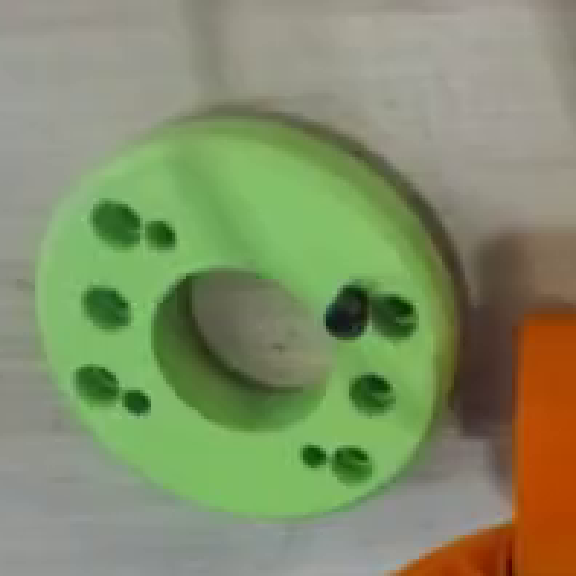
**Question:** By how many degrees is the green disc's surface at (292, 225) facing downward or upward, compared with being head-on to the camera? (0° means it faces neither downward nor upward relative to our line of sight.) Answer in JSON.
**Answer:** {"direction": "down", "degrees": 20}

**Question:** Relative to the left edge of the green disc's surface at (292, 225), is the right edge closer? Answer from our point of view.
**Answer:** yep

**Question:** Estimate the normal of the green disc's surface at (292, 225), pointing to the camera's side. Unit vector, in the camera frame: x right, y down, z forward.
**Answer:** x=-0.26, y=0.37, z=-0.89

